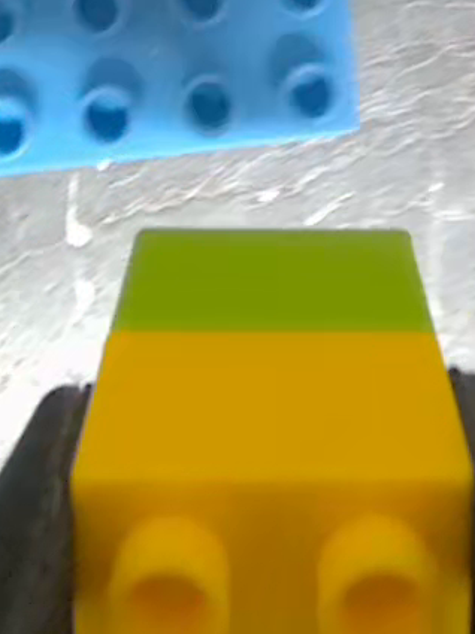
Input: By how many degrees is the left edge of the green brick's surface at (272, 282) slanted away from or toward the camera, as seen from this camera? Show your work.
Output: Normal (right, down, forward): [0.01, -0.85, -0.53]
Result: Toward the camera by 3 degrees.
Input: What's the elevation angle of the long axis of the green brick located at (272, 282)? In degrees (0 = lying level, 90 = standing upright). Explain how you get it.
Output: Ends: right (429, 278); left (115, 286)
Axis, left to right (right, down, forward): [1.00, -0.02, 0.05]
Up: [0.04, 0.40, -0.91]
Result: 1 degree.
